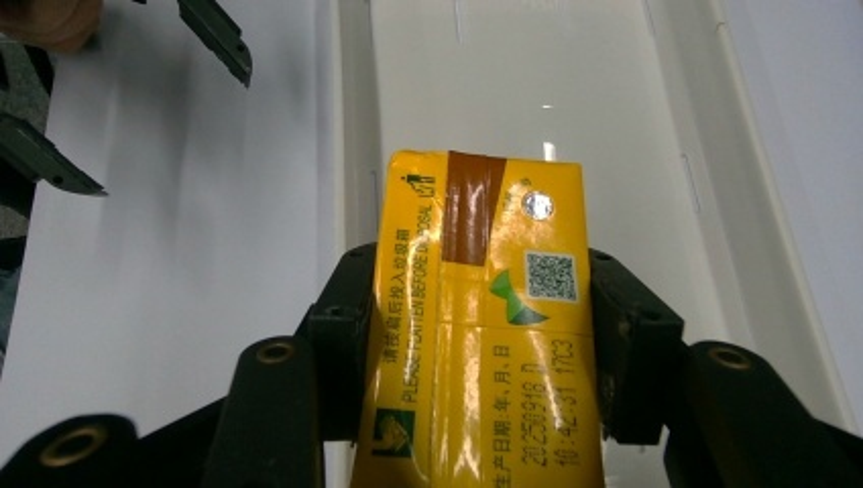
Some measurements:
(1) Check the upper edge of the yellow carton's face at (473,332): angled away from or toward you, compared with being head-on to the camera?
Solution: Away
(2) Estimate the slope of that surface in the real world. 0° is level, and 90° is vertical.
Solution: 6°
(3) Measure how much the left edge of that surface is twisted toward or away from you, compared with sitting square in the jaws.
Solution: 0°
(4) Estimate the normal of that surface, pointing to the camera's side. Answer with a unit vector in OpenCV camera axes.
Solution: (0.00, -0.38, -0.93)
